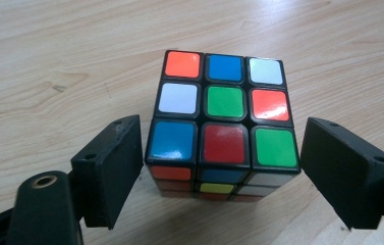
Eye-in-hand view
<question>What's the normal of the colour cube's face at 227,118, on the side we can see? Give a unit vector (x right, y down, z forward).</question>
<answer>x=0.01, y=-0.51, z=-0.86</answer>
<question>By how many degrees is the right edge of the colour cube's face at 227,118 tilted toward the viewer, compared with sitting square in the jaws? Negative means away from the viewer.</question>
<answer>-3</answer>
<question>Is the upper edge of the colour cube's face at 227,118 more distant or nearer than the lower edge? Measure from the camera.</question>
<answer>more distant</answer>
